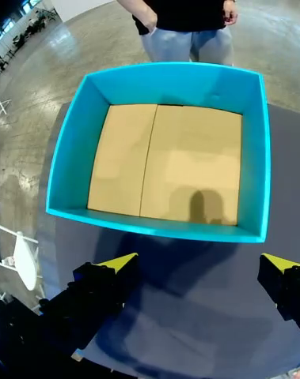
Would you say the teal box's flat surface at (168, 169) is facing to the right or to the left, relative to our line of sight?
To the left
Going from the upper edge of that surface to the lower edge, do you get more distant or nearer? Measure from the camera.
Nearer
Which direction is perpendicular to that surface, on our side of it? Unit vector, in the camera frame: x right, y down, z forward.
(-0.26, -0.10, -0.96)
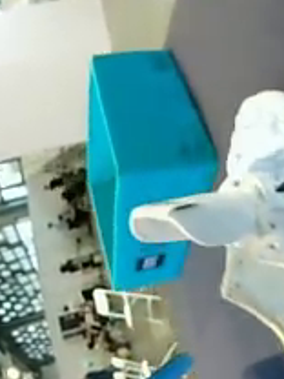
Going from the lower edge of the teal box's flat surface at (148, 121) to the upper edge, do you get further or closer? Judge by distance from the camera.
Further
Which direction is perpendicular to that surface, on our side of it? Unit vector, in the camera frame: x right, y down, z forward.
(0.09, -0.63, -0.78)
